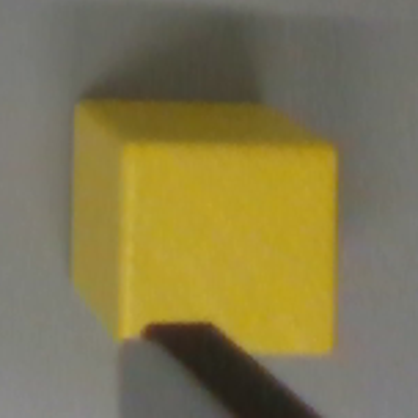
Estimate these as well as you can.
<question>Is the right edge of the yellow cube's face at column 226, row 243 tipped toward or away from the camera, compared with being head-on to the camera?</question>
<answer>away</answer>
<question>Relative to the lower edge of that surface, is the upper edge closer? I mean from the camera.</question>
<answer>yep</answer>
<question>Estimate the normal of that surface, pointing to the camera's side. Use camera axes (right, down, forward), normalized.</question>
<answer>x=0.29, y=0.24, z=-0.93</answer>
